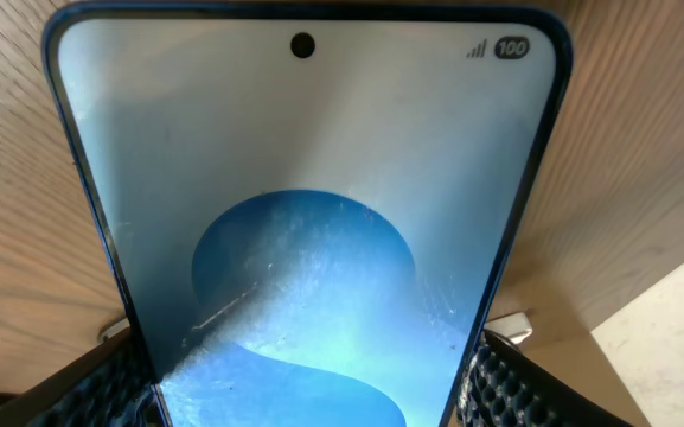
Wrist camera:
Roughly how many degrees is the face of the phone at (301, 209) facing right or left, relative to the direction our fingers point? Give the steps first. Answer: Normal (right, down, forward): (0.06, 0.47, -0.88)
Fingers: (-0.08, -0.44, 0.90)
Result: left by 1 degree
